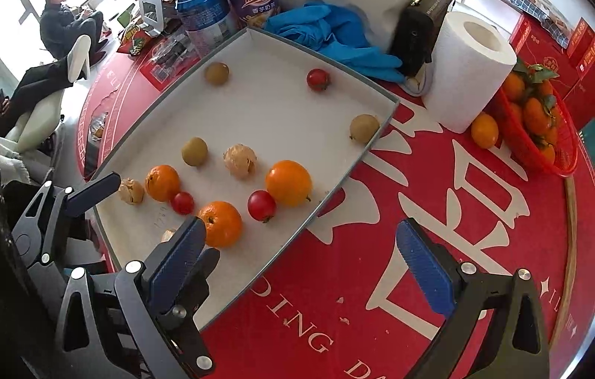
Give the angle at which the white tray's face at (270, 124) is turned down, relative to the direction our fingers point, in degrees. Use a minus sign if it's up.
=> -39
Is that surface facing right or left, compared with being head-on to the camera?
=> left
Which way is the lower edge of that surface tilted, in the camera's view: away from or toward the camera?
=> toward the camera
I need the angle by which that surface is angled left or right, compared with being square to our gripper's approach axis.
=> left by 8°
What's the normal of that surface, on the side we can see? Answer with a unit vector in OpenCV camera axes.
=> (-0.11, -0.26, -0.96)
